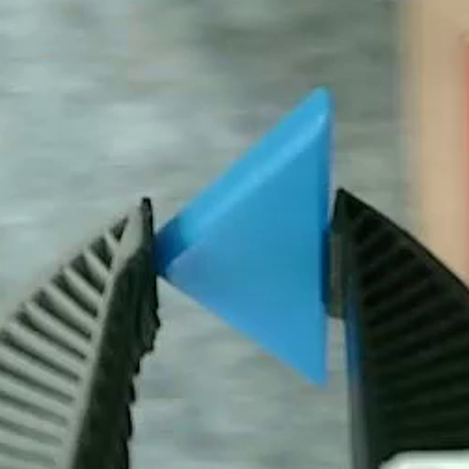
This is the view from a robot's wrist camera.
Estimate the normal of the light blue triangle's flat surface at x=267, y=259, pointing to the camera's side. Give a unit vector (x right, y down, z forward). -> x=0.05, y=0.61, z=-0.79
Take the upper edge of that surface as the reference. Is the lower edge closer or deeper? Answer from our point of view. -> Deeper.
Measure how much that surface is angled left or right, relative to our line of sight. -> Right by 6 degrees.
